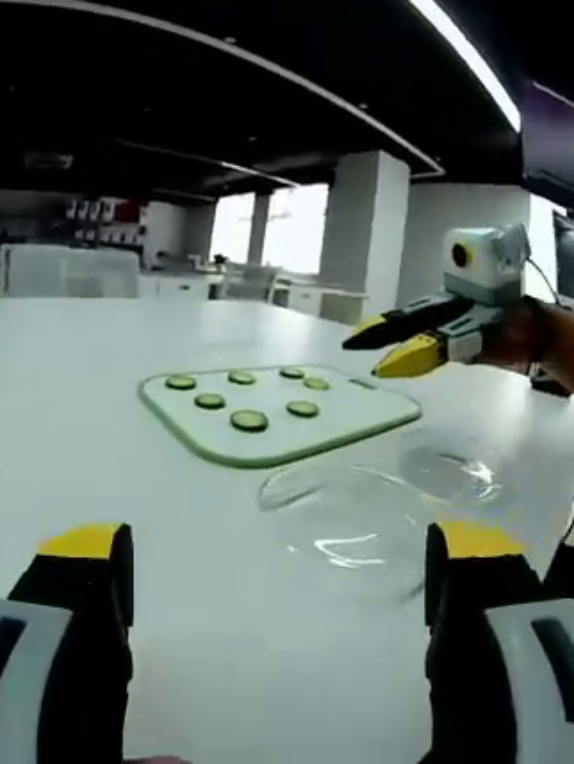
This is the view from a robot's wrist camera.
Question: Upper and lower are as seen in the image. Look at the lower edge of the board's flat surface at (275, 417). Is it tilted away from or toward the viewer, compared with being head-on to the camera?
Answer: Toward the viewer.

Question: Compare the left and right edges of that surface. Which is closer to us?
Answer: The left edge.

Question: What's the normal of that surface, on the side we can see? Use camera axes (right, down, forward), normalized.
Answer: [0.14, -0.95, -0.29]

